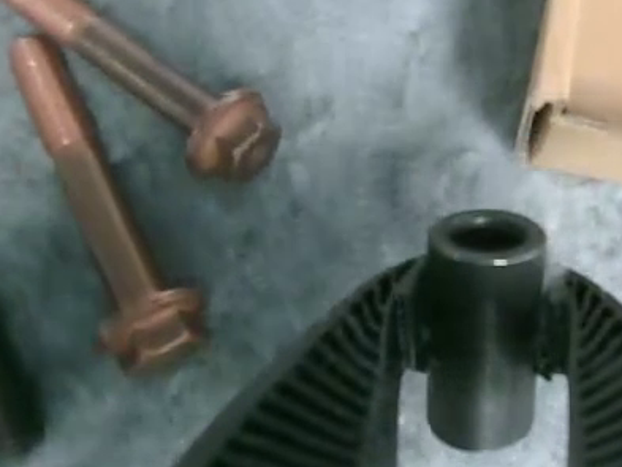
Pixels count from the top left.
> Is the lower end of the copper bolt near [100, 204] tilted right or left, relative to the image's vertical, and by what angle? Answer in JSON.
{"direction": "right", "degrees": 23}
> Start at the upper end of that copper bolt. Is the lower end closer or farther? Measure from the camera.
Closer.
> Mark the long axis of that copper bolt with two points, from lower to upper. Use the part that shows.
[168, 363] and [29, 36]
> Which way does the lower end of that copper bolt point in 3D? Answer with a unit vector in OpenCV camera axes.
[0.43, 0.85, -0.30]
